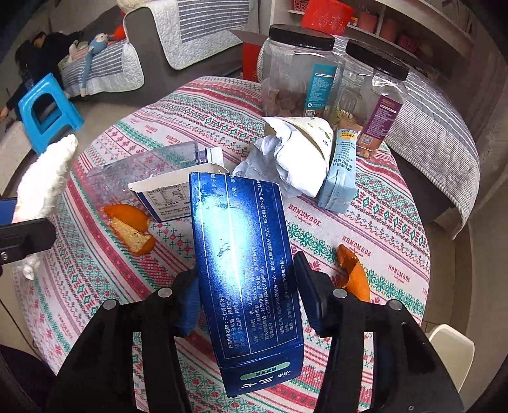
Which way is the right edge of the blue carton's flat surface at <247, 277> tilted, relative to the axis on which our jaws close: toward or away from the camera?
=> away from the camera
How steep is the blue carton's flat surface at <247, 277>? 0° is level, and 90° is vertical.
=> 25°
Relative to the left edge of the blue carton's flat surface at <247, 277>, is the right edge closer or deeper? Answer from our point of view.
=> deeper
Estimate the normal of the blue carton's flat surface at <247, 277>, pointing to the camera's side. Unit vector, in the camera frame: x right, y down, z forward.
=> [0.41, -0.29, -0.86]
